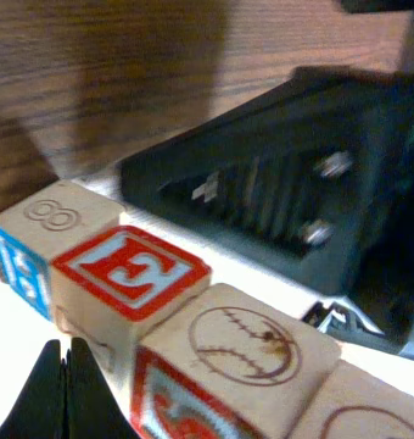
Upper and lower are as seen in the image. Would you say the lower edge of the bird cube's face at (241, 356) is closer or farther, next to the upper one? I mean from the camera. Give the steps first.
Normal (right, down, forward): [0.11, -0.82, -0.56]
Result: closer
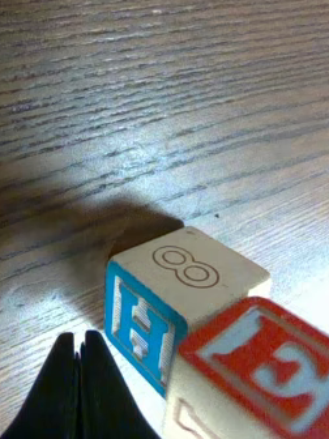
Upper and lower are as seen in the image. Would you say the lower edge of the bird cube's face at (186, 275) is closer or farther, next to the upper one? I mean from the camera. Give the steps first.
Normal (right, down, forward): [0.11, -0.85, -0.51]
Result: closer
